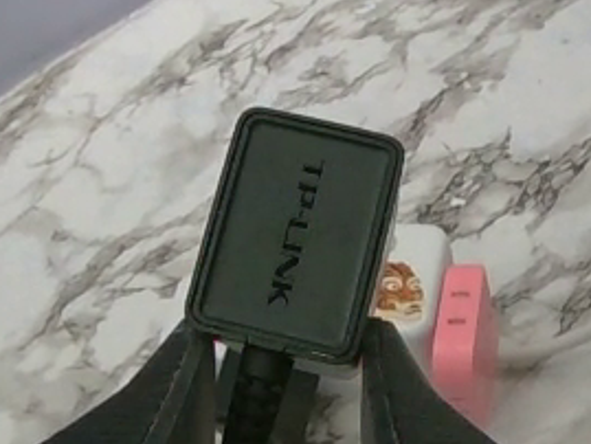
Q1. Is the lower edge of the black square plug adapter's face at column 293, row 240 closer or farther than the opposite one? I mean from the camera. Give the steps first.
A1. Normal (right, down, forward): (-0.06, -0.29, -0.96)
Result: Closer.

